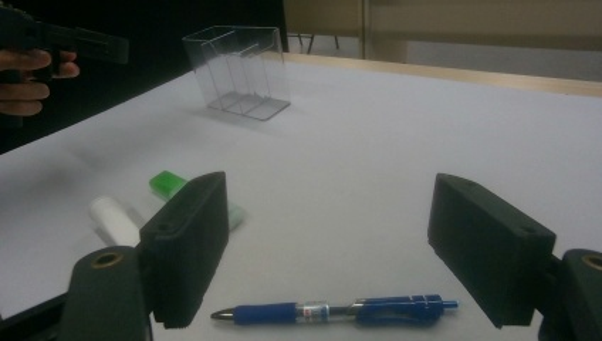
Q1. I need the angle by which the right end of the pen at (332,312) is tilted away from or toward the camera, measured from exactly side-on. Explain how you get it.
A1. Ends: right (459,309); left (212,314)
Axis, left to right (right, down, forward): [0.99, -0.07, -0.12]
Result: 3 degrees toward the camera.

